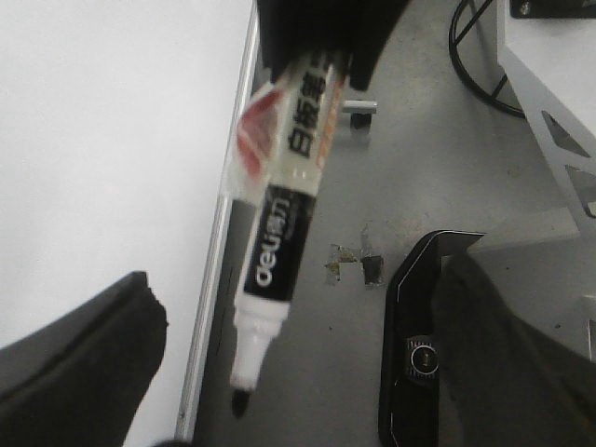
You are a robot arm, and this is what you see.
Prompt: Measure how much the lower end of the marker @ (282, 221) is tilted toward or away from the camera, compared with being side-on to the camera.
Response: toward by 3 deg

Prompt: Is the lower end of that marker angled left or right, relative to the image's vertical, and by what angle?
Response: left by 13 deg

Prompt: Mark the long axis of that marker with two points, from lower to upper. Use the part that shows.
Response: (240, 402) and (321, 48)

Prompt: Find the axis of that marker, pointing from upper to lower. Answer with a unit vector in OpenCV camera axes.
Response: [-0.22, 0.97, -0.05]

